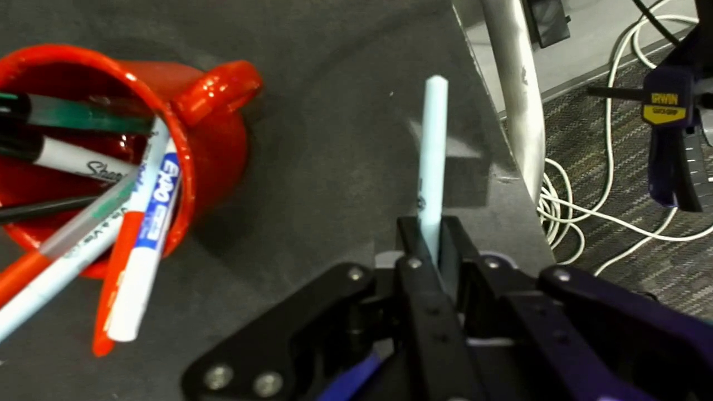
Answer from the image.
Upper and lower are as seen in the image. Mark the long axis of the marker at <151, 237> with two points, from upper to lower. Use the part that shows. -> <181, 143> and <119, 341>
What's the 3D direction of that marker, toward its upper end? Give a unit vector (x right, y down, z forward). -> x=0.03, y=-0.86, z=0.51
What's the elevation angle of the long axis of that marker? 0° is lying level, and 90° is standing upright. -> 48 deg.
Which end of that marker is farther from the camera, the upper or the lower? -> Upper.
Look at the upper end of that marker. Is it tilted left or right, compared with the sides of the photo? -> Right.
